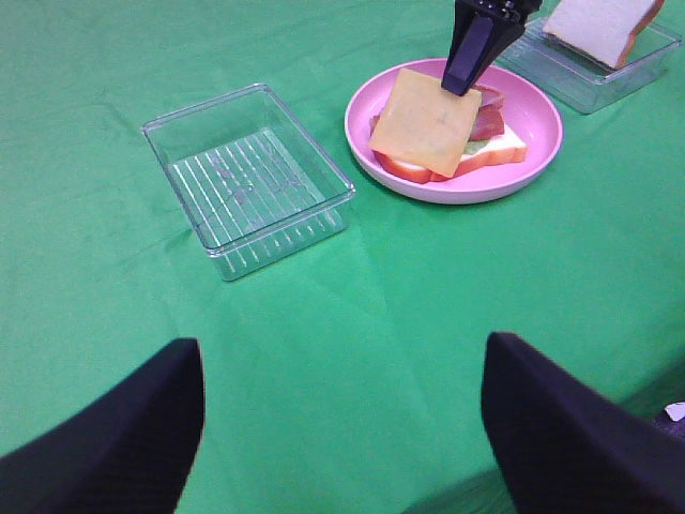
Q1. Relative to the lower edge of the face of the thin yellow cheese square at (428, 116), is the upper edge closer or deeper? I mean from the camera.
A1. deeper

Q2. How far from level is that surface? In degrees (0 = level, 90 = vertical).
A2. 31 degrees

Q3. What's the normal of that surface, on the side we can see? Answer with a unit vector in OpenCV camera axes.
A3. (-0.21, -0.15, -0.97)

